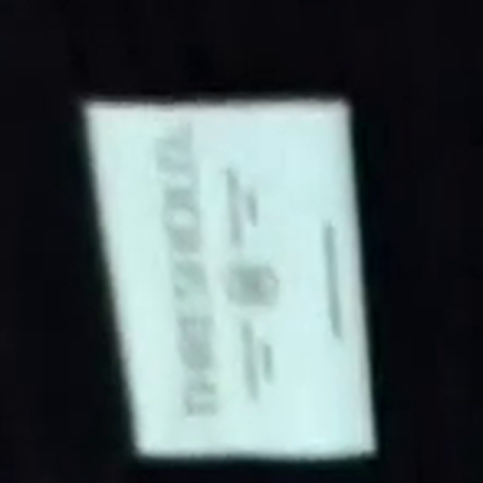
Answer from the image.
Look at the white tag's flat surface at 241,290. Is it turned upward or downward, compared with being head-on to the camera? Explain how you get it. Normal (right, down, forward): [-0.24, 0.24, -0.94]
Result: down
